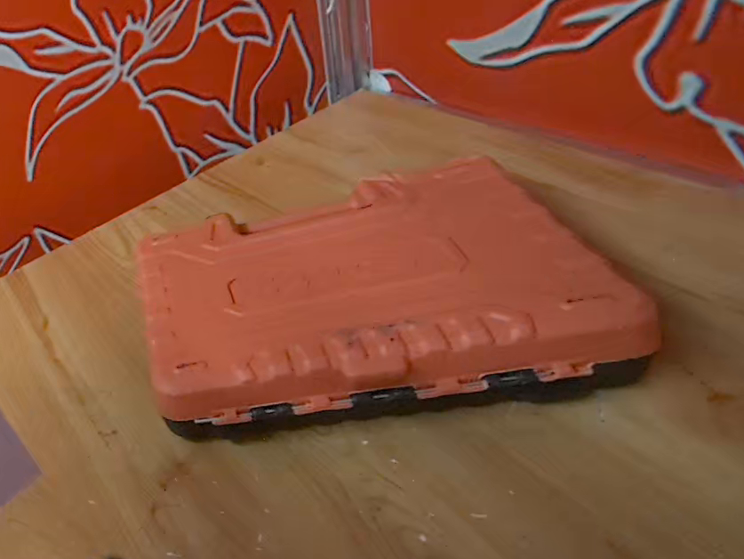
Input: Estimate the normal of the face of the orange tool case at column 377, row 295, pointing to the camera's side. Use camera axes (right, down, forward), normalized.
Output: x=-0.05, y=-0.77, z=-0.64
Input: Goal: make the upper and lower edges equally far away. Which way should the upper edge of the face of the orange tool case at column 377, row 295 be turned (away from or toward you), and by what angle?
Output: turn it toward me by 49 degrees
